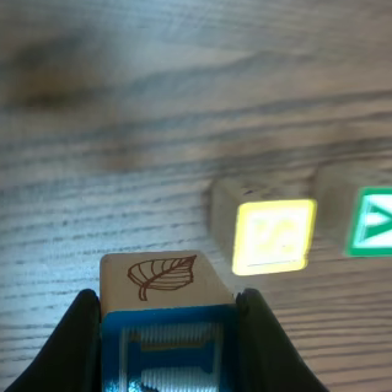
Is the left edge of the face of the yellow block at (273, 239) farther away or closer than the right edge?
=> closer
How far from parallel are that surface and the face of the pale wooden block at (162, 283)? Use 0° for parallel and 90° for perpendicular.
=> 85°
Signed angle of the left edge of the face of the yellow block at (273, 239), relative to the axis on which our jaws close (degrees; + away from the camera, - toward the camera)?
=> -9
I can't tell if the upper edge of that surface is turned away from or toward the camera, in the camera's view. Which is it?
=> toward
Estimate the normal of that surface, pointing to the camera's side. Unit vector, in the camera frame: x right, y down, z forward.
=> (0.24, 0.31, -0.92)
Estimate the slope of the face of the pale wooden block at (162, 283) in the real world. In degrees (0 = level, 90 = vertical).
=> 83°
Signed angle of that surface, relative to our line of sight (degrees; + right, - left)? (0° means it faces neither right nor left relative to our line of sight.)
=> 0
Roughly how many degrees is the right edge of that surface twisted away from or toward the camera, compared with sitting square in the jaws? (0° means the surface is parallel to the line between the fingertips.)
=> 1° toward
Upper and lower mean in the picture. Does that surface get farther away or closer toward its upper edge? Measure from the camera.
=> farther away
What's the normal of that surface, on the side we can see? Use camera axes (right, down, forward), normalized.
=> (0.02, -0.98, -0.22)
